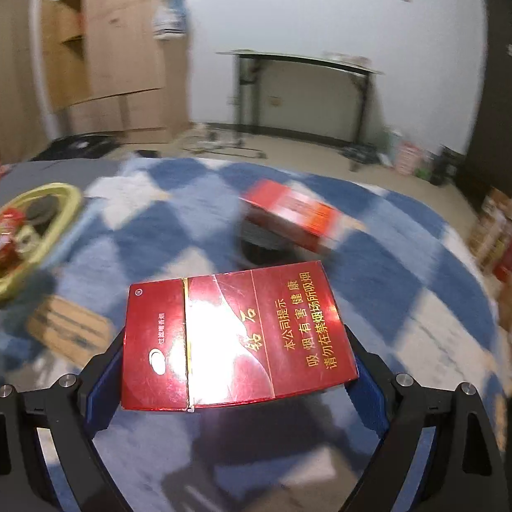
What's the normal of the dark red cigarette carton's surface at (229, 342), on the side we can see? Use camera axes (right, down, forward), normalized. (-0.01, -0.61, -0.80)
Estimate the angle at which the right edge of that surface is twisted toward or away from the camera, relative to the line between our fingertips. toward the camera by 5 degrees
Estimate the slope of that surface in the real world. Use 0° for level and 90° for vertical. 4 degrees
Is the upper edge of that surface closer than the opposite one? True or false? false
